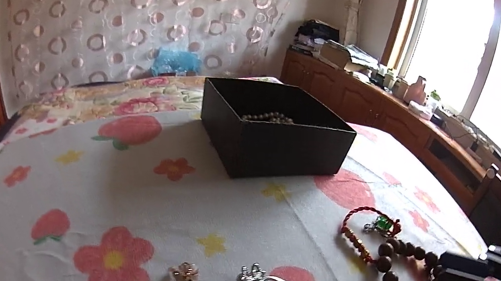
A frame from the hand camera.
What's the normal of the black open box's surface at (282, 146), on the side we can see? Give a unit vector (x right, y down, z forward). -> (0.34, 0.52, -0.78)
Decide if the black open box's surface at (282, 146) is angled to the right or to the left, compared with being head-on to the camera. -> Right
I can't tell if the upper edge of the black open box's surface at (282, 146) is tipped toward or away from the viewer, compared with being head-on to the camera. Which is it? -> Toward
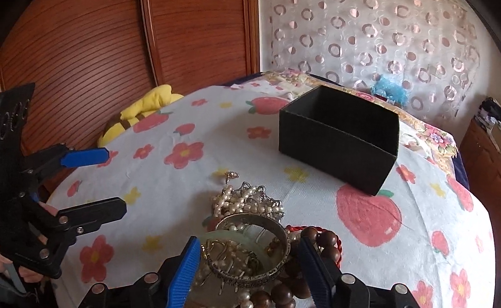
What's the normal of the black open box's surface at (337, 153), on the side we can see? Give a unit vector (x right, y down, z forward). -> (-0.61, 0.52, -0.60)
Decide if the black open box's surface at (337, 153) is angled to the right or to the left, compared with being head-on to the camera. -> Left
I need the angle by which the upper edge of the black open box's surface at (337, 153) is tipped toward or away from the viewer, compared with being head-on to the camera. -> 31° toward
